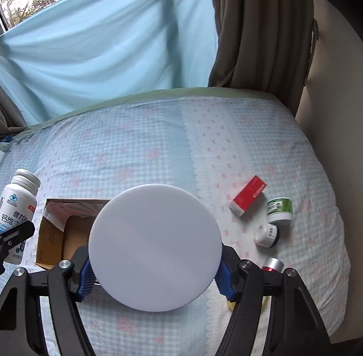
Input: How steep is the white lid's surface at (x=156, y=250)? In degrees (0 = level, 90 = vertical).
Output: 16 deg
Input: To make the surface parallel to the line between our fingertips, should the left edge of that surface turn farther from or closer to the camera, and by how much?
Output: Turn it farther from the camera by 1 deg
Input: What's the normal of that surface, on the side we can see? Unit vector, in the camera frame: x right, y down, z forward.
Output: x=0.17, y=-0.29, z=-0.94
